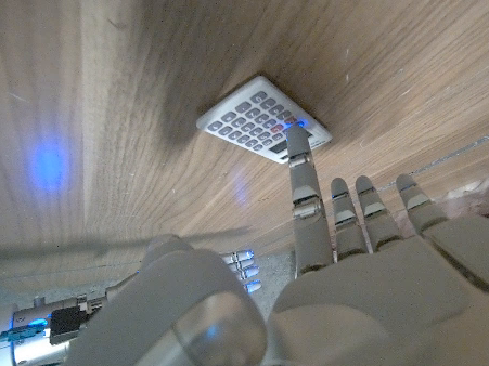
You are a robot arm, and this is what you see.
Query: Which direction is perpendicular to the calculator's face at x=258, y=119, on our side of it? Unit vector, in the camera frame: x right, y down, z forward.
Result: [0.11, 0.92, -0.38]
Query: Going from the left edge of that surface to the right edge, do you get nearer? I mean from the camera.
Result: no
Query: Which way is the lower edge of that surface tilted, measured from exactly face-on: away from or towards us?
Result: away
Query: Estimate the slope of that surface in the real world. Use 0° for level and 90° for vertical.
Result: 1 degree
